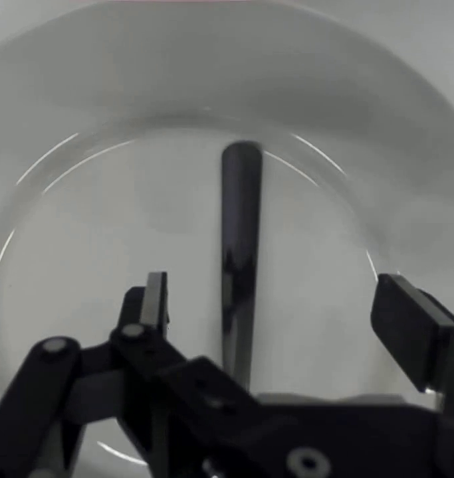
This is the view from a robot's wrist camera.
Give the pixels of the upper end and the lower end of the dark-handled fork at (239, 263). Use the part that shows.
(241, 141) and (237, 387)
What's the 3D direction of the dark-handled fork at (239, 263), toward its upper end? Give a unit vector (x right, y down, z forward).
(0.01, -0.98, -0.20)
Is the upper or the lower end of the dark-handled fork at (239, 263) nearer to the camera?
upper
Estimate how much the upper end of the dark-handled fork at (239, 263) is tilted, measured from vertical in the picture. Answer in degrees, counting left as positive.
-1
